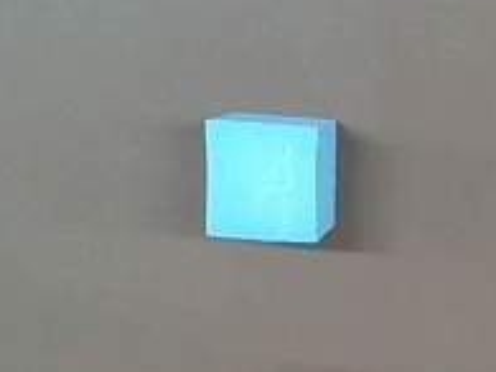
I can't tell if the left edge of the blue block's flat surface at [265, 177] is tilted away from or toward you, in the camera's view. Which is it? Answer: Away from me
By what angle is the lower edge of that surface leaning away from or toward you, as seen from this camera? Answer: Away from me by 6 degrees
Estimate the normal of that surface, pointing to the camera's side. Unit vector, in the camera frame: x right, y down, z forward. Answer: [-0.24, 0.10, -0.97]
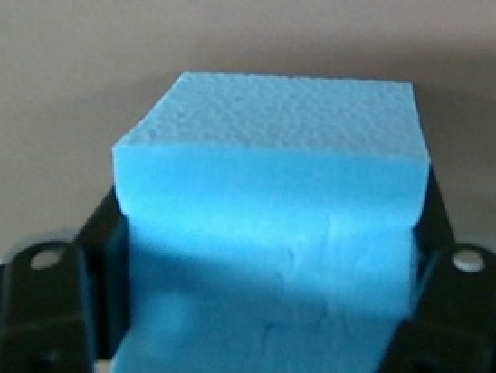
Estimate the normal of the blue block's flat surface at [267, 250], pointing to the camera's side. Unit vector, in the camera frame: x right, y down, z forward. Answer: [-0.15, 0.31, -0.94]
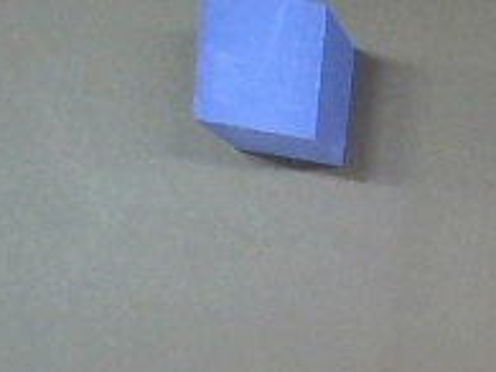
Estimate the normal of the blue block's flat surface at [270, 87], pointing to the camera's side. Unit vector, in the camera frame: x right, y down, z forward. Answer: [-0.29, 0.01, -0.96]
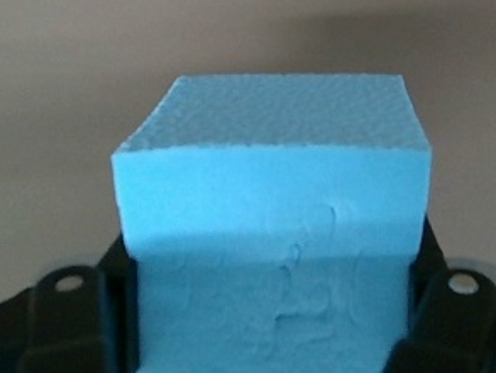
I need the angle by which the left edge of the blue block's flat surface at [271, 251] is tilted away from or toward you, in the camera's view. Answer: Away from me by 2 degrees
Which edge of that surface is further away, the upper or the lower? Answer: The lower edge
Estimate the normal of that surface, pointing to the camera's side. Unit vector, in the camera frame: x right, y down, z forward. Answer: [-0.07, 0.44, -0.89]
